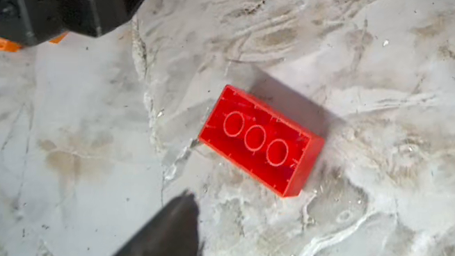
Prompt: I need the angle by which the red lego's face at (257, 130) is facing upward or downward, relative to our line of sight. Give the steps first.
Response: Normal (right, down, forward): (-0.54, -0.06, -0.84)
Result: Up by 3 deg.

